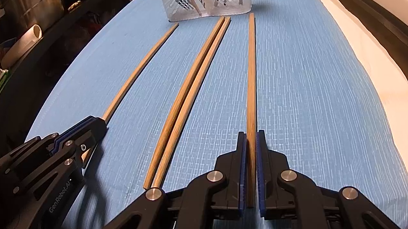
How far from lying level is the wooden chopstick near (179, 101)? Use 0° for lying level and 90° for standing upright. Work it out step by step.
Ends: upper (223, 16); lower (145, 188)
Axis, lower to upper (right, down, forward): (0.27, -0.78, 0.56)
Up: (-0.26, -0.61, -0.75)
Result: 0°
